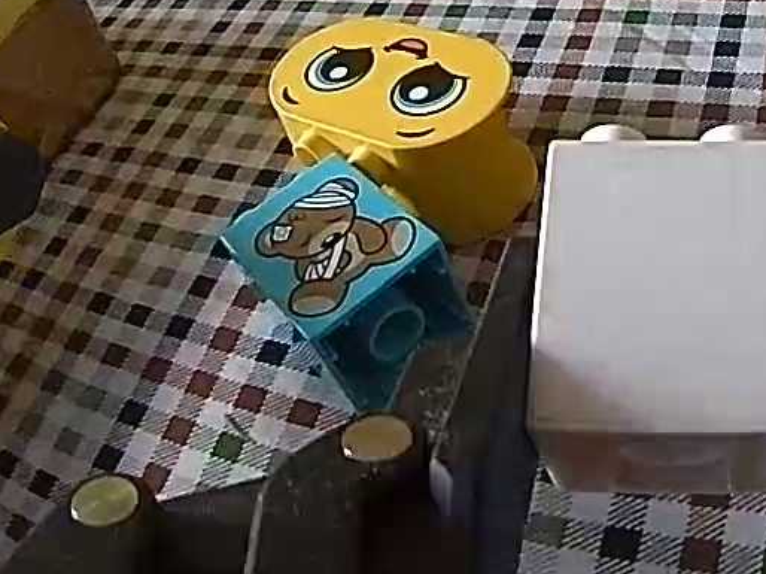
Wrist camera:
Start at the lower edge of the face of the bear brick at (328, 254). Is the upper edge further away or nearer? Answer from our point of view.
Further away.
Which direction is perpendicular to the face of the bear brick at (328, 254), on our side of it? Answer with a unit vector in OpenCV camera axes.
(-0.31, -0.61, -0.73)
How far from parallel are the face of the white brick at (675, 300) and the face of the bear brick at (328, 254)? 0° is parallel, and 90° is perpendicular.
15 deg.
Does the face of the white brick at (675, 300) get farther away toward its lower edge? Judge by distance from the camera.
No.
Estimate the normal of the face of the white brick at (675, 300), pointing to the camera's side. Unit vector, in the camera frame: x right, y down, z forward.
(-0.27, -0.40, -0.87)
